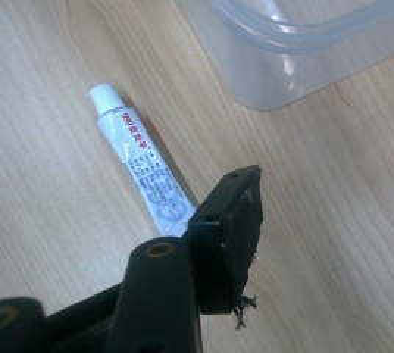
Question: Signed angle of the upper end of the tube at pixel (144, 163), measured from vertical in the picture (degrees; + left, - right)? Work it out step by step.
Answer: Ends: upper (96, 86); lower (186, 231)
Result: 32

